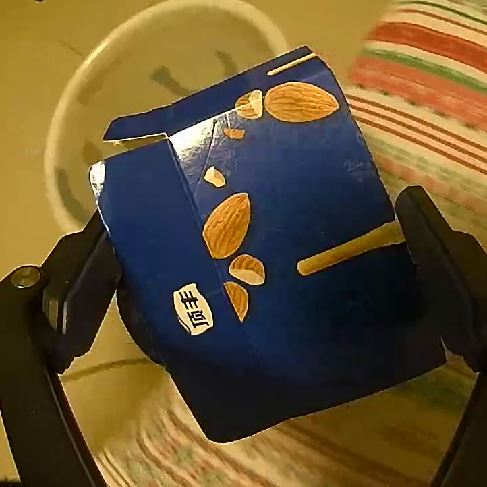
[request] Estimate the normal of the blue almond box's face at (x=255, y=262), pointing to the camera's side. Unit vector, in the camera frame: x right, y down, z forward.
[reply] [-0.10, 0.12, -0.99]
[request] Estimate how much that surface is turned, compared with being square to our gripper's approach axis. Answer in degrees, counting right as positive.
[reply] -2
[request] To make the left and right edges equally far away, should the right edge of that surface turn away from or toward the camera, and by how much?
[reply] turn it 4° away from the camera
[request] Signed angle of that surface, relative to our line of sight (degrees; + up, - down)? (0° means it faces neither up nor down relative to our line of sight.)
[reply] -9
